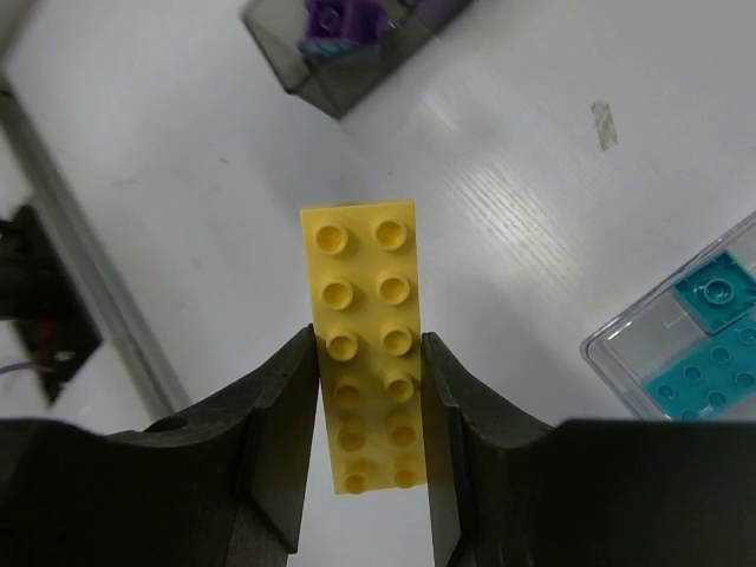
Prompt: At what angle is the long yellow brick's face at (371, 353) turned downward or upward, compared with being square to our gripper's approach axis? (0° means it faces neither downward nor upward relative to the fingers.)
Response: up by 38 degrees

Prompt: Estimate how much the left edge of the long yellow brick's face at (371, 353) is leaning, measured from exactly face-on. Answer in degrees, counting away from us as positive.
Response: -2

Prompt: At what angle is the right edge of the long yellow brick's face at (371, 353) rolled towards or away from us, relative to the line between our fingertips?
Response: away by 5 degrees

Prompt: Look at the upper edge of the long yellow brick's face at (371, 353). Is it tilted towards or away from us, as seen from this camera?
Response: towards

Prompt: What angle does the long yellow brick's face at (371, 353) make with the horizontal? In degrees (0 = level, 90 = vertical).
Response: 31 degrees

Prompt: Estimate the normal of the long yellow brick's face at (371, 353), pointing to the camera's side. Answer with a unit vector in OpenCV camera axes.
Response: (0.05, 0.21, -0.98)

